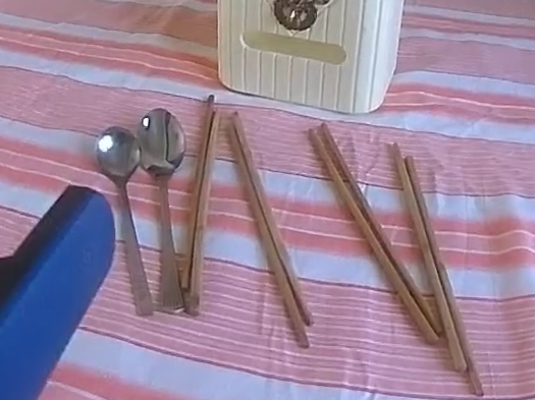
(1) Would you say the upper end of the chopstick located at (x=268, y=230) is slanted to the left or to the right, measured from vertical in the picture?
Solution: Left
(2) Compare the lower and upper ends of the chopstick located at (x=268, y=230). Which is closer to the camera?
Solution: Lower
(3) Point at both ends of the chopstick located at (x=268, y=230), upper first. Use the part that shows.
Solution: (x=231, y=113) and (x=309, y=345)
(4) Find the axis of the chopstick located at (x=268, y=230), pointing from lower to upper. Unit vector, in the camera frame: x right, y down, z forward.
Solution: x=-0.22, y=-0.65, z=0.73
